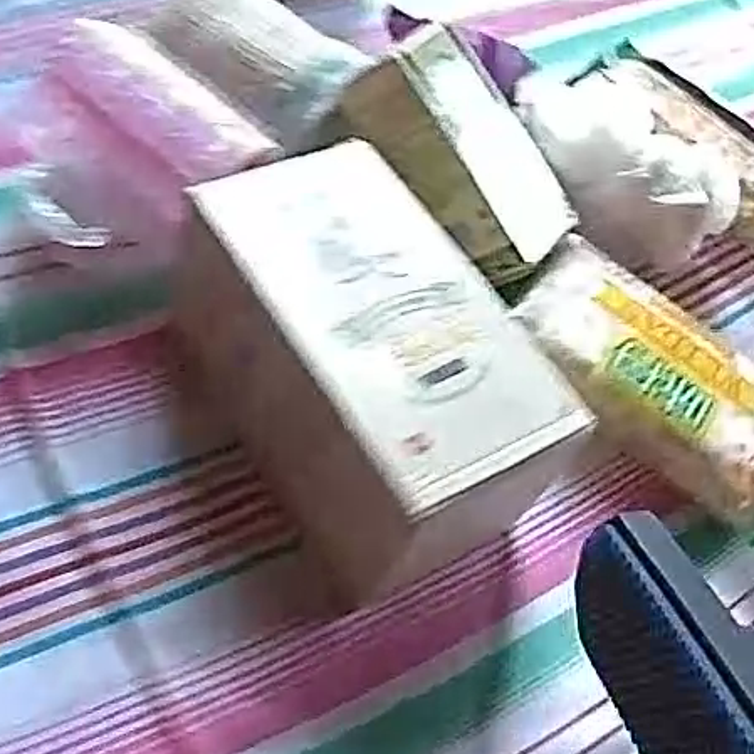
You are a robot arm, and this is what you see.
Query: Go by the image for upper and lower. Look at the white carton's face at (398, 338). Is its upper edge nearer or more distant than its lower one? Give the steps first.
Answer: Normal (right, down, forward): x=0.24, y=-0.56, z=-0.79
Result: more distant
